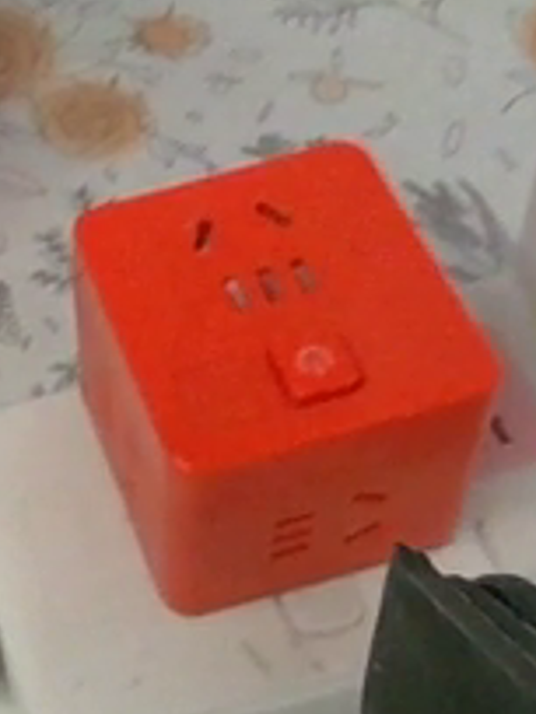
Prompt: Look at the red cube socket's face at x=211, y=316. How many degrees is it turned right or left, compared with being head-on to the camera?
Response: 2 degrees right

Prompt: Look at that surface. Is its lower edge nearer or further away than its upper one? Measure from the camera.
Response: nearer

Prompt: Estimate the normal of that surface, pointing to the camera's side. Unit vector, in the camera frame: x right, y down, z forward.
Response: (0.05, -0.52, -0.85)

